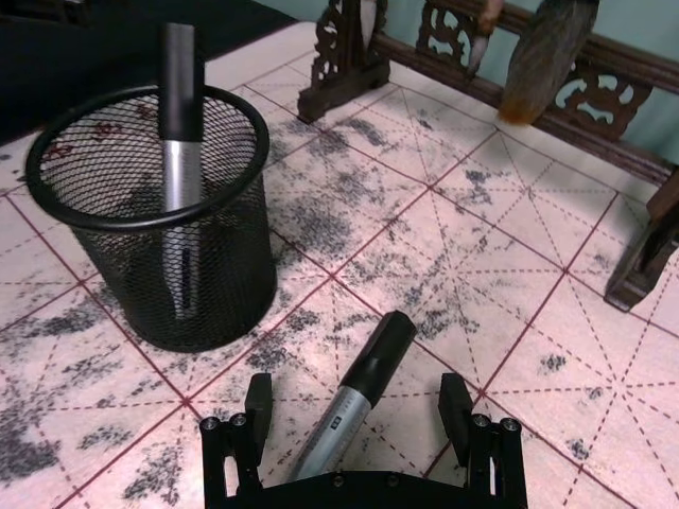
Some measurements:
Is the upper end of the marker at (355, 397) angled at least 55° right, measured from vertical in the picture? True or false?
false

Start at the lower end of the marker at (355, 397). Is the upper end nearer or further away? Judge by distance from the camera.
further away

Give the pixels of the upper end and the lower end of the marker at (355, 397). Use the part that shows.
(406, 315) and (299, 488)

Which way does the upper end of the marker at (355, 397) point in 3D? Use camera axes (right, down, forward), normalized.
(0.54, -0.69, 0.48)

